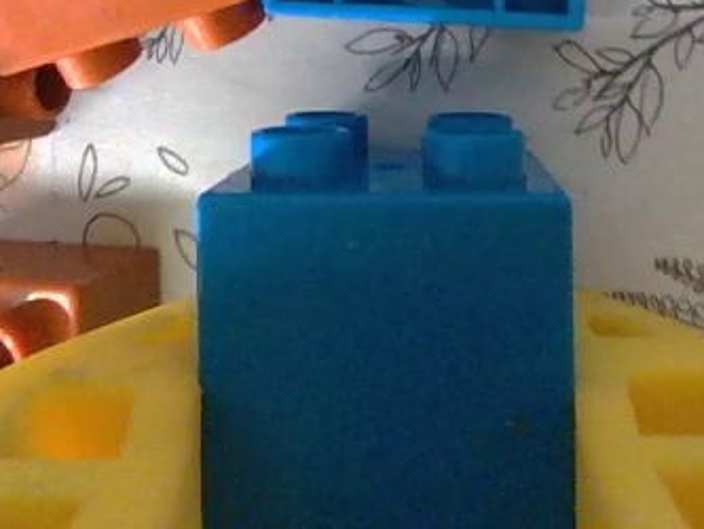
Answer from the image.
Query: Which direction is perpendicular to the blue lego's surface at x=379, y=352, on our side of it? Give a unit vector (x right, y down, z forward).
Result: x=-0.13, y=0.30, z=-0.95
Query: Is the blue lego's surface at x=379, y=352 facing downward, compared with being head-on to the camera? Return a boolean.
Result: True
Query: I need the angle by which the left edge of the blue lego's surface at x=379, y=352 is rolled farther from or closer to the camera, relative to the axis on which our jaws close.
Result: Farther by 6 deg
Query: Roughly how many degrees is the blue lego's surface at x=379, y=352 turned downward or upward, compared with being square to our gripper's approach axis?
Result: Up by 24 deg
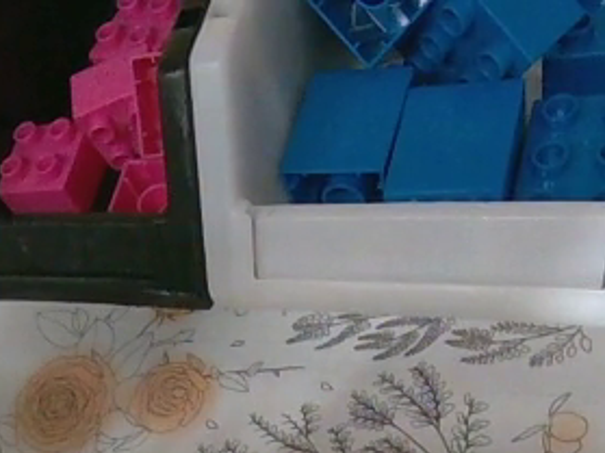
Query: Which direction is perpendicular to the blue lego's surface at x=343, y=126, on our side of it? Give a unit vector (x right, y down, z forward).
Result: x=-0.28, y=-0.58, z=-0.77
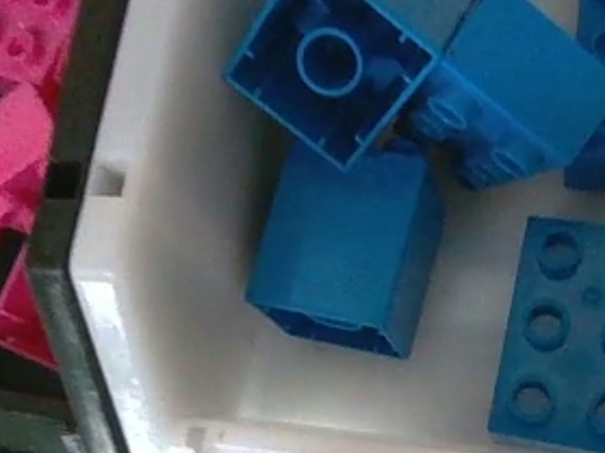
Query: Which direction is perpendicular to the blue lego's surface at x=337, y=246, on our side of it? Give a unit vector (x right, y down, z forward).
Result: x=-0.28, y=-0.33, z=-0.90
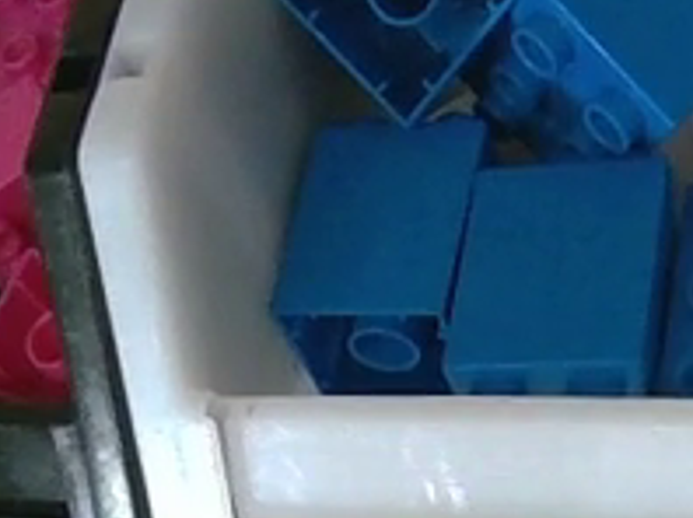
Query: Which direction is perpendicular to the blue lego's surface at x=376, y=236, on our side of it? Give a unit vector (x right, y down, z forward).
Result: x=-0.32, y=-0.56, z=-0.76
